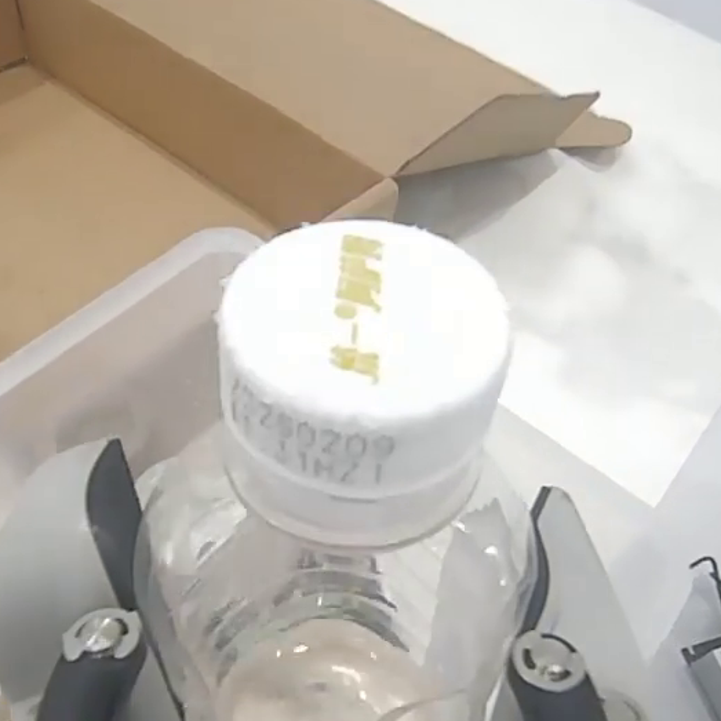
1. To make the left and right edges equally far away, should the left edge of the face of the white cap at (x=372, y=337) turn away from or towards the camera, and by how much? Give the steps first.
Normal (right, down, forward): x=0.08, y=-0.68, z=-0.73
Result: Turn it away from the camera by 8 degrees
